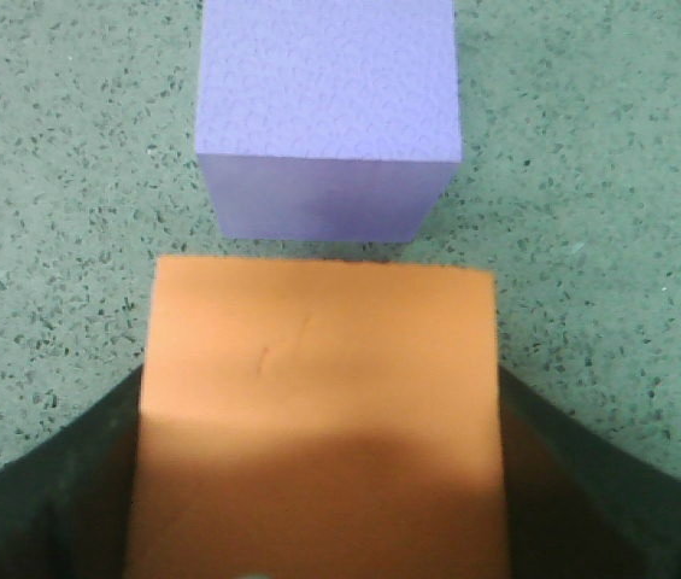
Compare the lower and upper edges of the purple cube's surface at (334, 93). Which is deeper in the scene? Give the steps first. Normal (right, down, forward): x=0.06, y=-0.25, z=-0.97
Result: The upper edge
